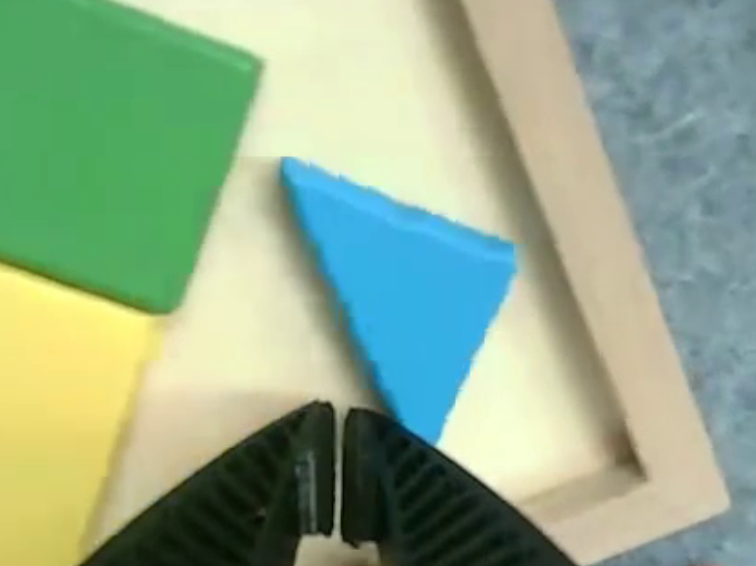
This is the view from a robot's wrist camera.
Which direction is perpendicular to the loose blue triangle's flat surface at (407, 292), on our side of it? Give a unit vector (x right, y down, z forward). x=-0.02, y=0.32, z=-0.95
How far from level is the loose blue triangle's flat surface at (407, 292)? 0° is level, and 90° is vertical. 5°
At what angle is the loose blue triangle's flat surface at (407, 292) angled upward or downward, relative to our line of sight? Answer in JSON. {"direction": "down", "degrees": 19}
